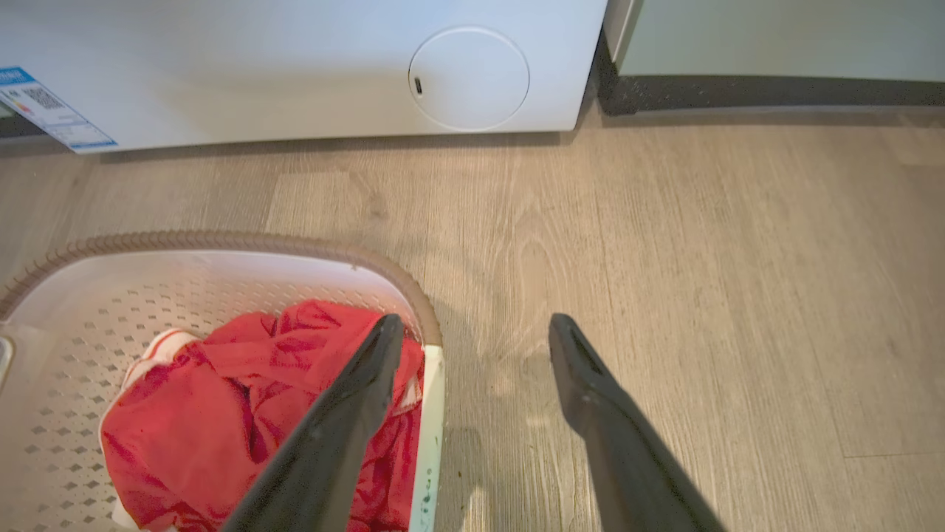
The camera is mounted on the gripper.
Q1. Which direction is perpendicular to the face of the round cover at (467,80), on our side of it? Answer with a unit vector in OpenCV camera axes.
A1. x=0.01, y=0.93, z=-0.36

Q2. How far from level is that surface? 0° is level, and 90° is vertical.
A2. 88°

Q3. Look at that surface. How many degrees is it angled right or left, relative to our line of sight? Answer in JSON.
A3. {"direction": "right", "degrees": 1}

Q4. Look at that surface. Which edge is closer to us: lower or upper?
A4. The upper edge

